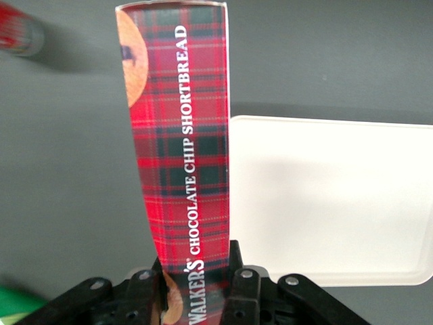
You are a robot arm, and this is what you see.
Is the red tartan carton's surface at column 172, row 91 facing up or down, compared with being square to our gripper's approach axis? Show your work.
Normal (right, down, forward): x=0.05, y=0.39, z=-0.92
Fingers: x=0.00, y=-0.15, z=0.99
Result: down
